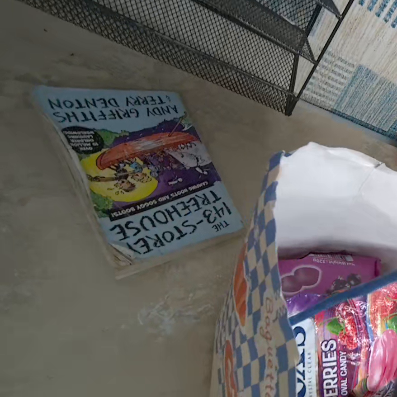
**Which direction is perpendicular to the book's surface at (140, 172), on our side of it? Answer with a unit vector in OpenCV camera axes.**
(0.24, -0.48, -0.84)

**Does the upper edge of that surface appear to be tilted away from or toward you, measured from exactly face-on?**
Away

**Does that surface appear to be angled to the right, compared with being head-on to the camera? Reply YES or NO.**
YES

